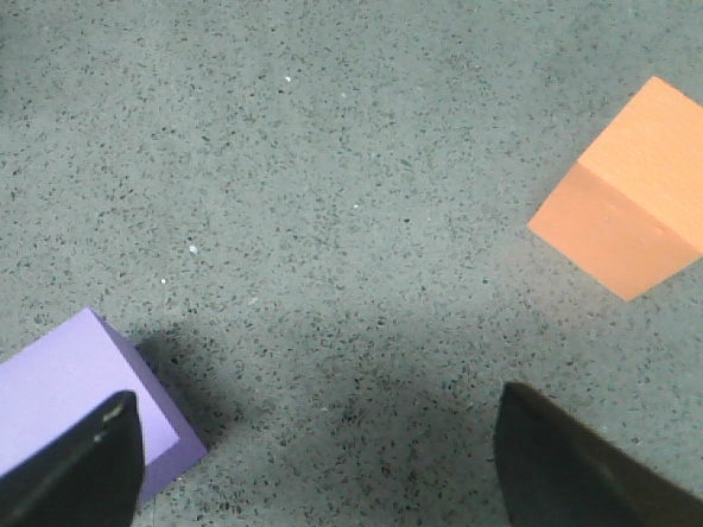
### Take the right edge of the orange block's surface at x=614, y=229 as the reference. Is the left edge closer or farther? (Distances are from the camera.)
Farther

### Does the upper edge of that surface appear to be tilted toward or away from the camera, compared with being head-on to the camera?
Toward the camera

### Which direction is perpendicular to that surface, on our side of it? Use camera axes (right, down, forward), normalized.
[-0.68, 0.67, -0.30]

